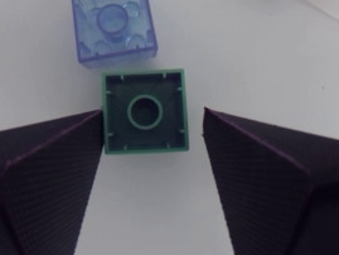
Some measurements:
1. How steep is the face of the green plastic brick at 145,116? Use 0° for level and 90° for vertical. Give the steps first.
Normal (right, down, forward): [0.06, 0.10, -0.99]
Up: [0.07, 0.06, -1.00]
Result: 2 degrees.
